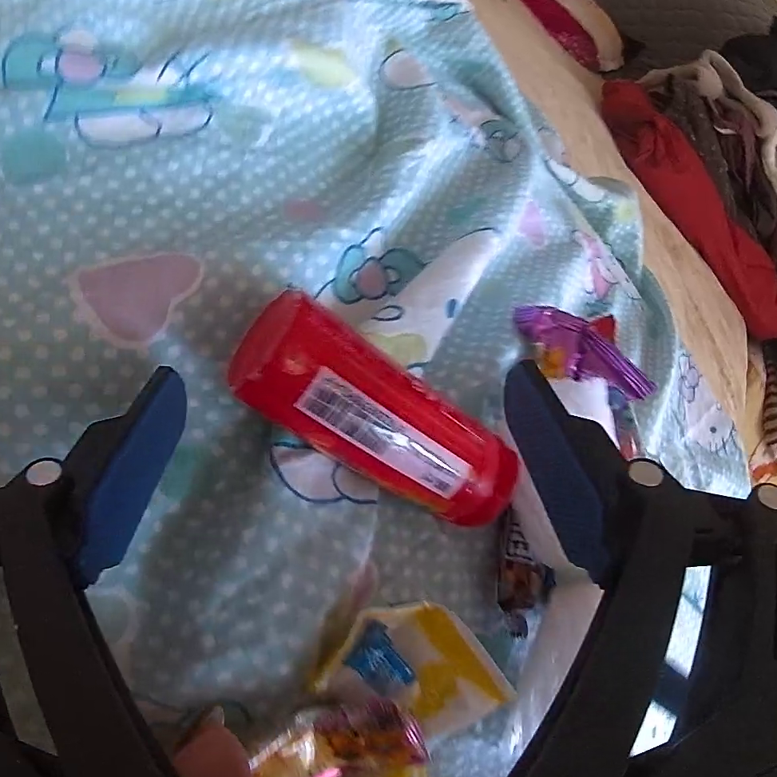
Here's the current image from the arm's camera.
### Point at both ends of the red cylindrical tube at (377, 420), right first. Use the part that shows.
(509, 501) and (248, 330)

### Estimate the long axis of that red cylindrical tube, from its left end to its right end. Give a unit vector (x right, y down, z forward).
[0.72, 0.52, 0.45]

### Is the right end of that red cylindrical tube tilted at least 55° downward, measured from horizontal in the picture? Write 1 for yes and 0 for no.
0

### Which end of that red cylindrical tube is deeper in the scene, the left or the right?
right

